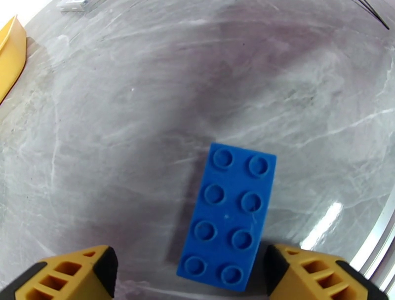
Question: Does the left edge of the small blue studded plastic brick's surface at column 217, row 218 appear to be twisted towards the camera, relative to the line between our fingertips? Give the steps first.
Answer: Normal (right, down, forward): [-0.18, -0.36, -0.91]
Line between the fingertips: [1.00, 0.00, 0.03]
Result: No

